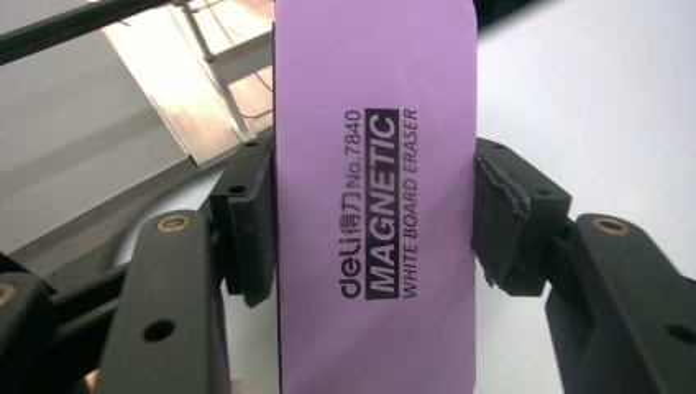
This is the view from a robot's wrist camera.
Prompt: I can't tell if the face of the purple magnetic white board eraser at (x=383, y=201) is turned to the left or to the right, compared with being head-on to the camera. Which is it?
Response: To the right

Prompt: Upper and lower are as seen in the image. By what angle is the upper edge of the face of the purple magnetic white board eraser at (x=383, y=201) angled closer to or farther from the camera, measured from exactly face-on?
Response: Closer to the camera by 6°

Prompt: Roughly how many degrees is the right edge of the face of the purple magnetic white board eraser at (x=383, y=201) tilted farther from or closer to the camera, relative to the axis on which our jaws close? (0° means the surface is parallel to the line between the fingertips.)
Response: Farther from the camera by 7°

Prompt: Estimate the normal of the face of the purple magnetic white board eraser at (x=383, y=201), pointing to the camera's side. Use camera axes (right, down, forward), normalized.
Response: x=0.12, y=0.08, z=-0.99

